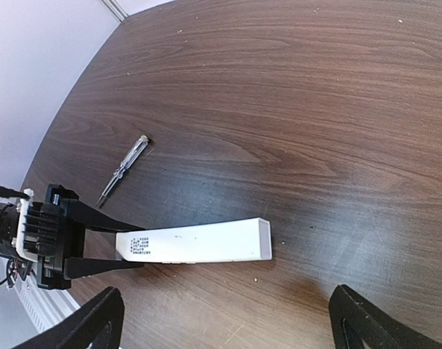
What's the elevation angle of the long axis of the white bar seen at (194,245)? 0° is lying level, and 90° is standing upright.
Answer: 5 deg
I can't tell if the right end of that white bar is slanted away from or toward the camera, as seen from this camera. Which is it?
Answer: toward
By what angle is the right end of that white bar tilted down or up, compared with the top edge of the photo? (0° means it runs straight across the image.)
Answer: up by 3 deg
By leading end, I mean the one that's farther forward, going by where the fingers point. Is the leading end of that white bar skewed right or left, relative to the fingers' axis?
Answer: left
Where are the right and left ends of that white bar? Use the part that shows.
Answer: (271,238) and (116,247)
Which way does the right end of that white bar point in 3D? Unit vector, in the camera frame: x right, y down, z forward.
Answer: [0.88, -0.19, -0.44]
